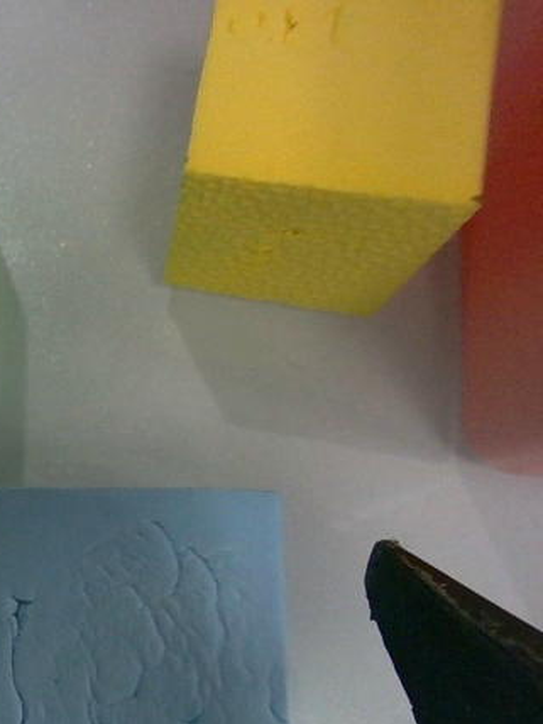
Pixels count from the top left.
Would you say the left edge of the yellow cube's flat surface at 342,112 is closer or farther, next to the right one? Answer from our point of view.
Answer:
closer
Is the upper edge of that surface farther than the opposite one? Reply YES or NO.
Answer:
YES
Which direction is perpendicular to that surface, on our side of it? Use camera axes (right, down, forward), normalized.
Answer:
x=0.20, y=-0.29, z=-0.94
